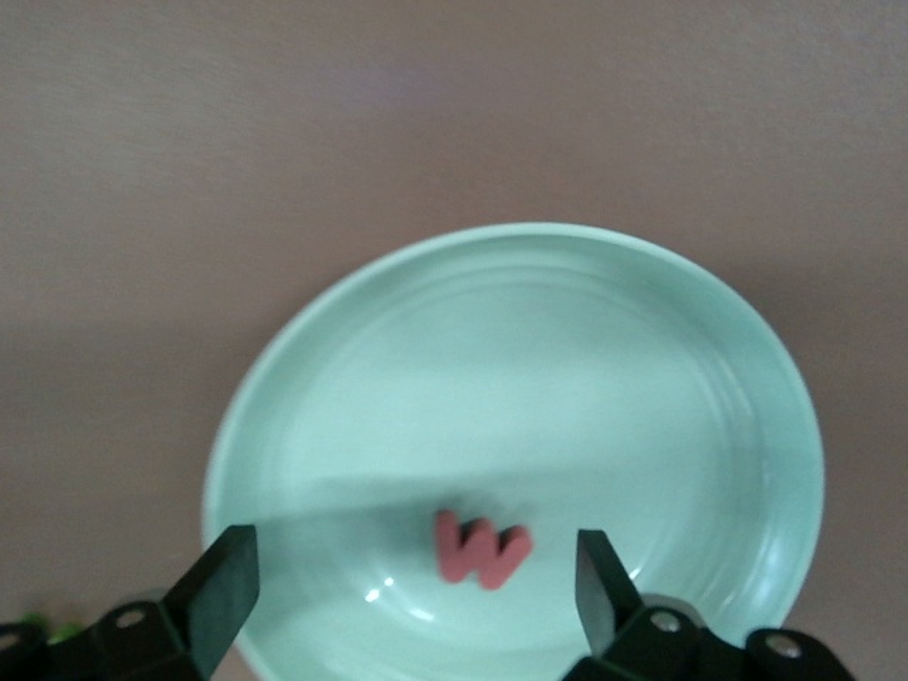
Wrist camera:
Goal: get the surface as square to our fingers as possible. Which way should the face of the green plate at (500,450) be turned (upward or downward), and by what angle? turn it up by 8 degrees
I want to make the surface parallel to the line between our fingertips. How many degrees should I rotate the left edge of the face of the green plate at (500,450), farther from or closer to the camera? turn it farther from the camera by 2 degrees
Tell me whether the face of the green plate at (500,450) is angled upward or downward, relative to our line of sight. down
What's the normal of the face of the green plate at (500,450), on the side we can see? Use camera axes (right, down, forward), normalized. (0.05, 0.24, -0.97)
